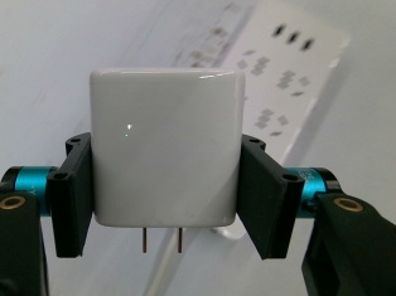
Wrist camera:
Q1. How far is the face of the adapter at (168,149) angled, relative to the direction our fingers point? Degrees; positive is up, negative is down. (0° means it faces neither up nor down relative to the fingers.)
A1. 5

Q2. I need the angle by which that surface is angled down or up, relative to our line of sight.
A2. Down by 13°

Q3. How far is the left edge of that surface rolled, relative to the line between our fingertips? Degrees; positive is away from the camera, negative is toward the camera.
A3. 3

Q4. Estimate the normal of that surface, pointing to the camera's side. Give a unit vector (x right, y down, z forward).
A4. (0.17, 0.21, -0.96)

